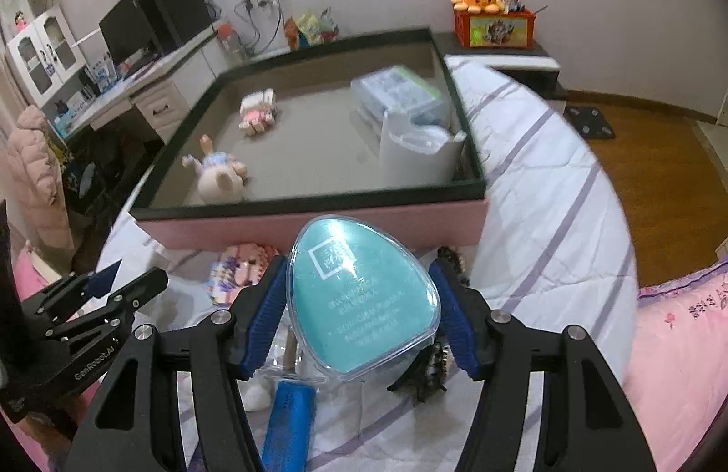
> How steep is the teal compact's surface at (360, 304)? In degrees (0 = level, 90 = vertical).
4°
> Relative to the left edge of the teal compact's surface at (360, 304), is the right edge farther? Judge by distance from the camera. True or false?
false
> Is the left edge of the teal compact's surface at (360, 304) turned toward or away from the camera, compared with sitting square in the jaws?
away
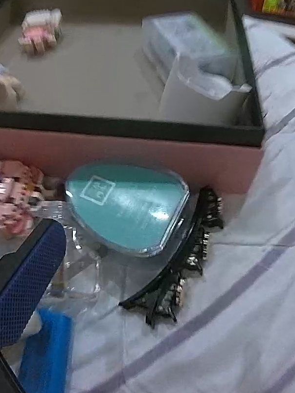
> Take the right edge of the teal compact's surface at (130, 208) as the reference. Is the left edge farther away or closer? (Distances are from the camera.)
farther away
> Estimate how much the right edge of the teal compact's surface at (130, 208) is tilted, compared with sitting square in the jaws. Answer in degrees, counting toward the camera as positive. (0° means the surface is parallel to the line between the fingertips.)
0
